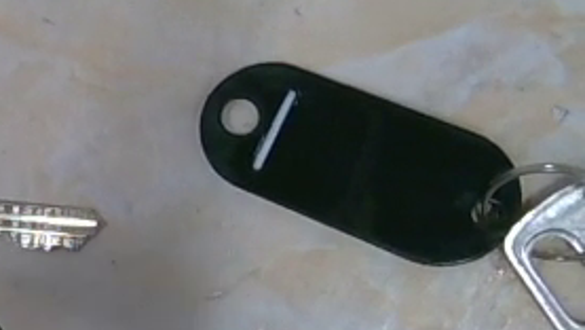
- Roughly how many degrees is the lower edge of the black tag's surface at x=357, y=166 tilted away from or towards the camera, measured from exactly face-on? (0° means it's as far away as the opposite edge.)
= 1 degree towards
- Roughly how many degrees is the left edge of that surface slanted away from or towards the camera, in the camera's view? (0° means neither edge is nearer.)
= 6 degrees towards
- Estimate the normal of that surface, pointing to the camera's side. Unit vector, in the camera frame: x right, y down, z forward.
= [0.04, -0.02, -1.00]
